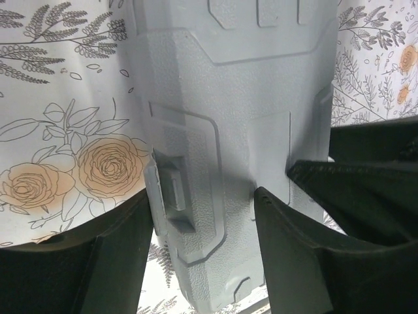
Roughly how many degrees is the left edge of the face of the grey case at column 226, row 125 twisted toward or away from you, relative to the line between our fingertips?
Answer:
toward by 29°
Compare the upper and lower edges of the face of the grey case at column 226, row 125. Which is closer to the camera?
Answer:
upper
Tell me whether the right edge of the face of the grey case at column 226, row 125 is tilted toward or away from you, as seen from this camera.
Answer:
away
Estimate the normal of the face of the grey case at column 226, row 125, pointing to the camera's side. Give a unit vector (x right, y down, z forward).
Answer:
(0.48, 0.29, -0.83)
